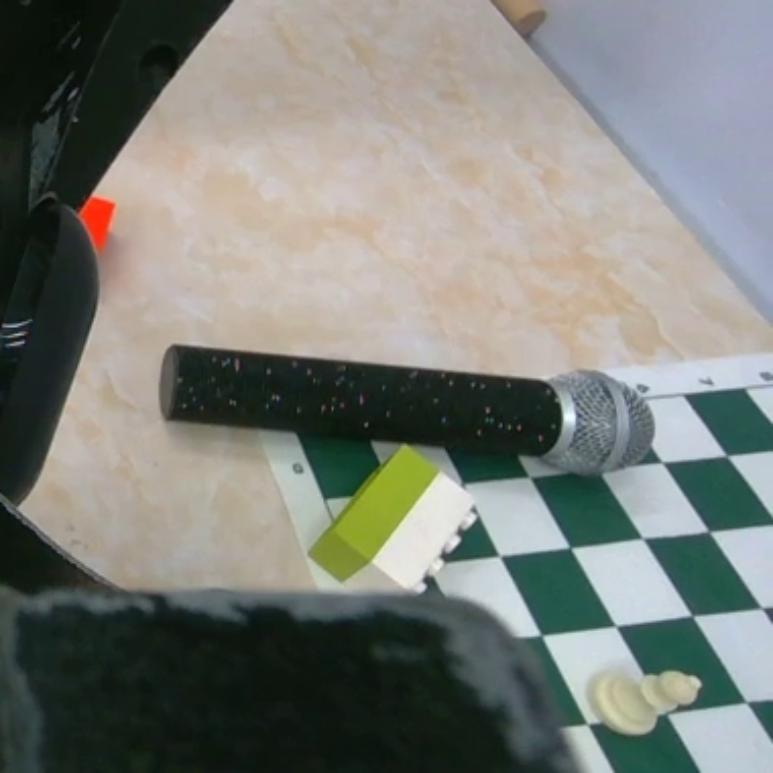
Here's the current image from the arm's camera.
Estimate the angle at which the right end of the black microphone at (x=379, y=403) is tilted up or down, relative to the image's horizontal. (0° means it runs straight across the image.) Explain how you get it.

Ends: right (x=653, y=432); left (x=160, y=380)
Result: down by 6 degrees

